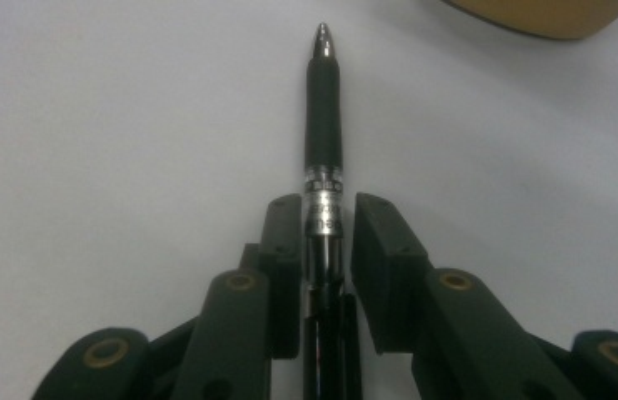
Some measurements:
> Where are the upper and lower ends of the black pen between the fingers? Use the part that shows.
x=324, y=24 and x=321, y=399
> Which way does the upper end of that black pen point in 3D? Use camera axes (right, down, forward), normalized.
x=0.02, y=-0.96, z=0.27
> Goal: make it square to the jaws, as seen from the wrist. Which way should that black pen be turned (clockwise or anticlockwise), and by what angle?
Turn it anticlockwise by 2 deg
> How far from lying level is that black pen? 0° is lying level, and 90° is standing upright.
0 deg
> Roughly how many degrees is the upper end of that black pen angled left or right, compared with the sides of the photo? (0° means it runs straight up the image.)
0 deg
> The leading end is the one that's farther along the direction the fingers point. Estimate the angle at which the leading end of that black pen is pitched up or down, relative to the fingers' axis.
Up by 56 deg
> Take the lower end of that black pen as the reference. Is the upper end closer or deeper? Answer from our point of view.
Deeper
